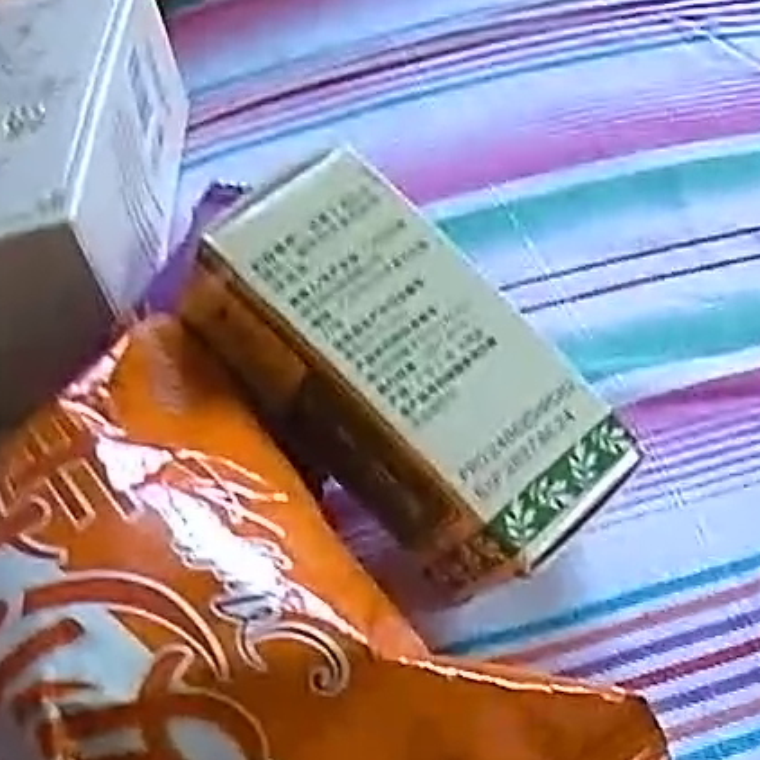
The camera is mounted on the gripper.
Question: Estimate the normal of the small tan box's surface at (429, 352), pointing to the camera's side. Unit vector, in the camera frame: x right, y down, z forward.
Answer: x=0.21, y=-0.36, z=-0.91

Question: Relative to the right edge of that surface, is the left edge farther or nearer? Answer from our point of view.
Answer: nearer

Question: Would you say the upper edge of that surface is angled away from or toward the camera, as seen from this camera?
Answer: away from the camera

